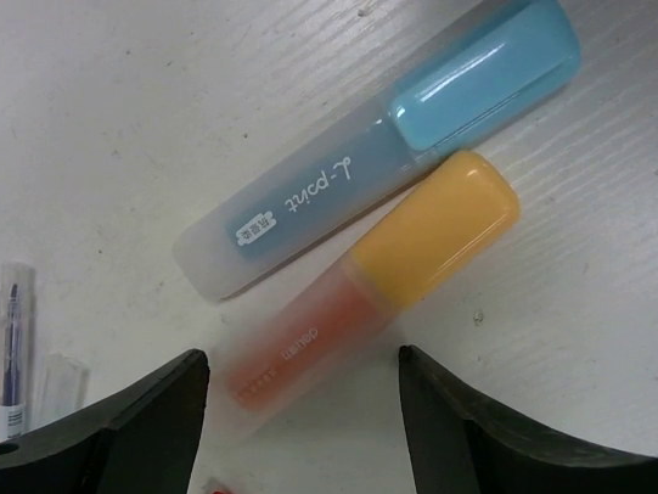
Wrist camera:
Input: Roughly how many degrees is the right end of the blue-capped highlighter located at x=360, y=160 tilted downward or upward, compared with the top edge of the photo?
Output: 35 degrees up
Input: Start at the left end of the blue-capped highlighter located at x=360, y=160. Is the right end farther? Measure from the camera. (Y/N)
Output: N
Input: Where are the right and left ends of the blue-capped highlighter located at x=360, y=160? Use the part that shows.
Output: x=567, y=18 and x=189, y=279
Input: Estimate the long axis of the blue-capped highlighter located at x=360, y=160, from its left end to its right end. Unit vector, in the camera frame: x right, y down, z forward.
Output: x=0.81, y=-0.52, z=-0.27
